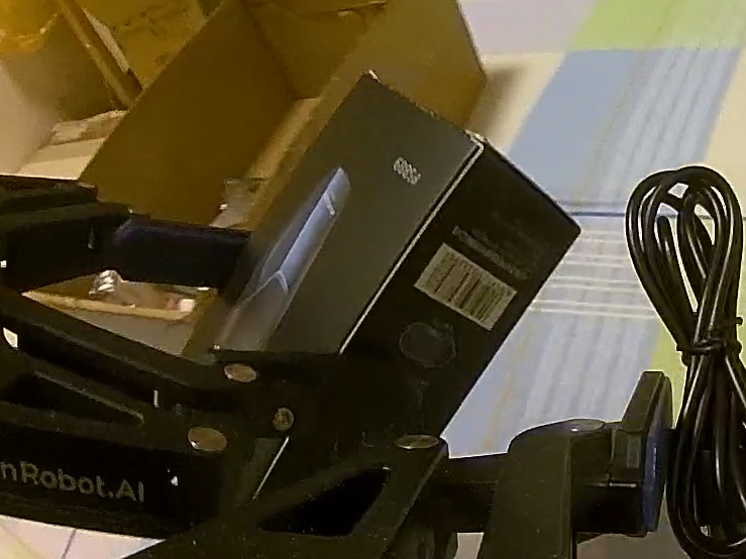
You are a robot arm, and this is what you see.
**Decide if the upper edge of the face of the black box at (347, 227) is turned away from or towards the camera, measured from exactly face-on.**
Away from the camera.

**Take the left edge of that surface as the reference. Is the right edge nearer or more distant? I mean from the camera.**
Nearer.

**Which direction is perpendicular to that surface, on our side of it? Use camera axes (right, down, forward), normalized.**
x=-0.71, y=-0.39, z=-0.59

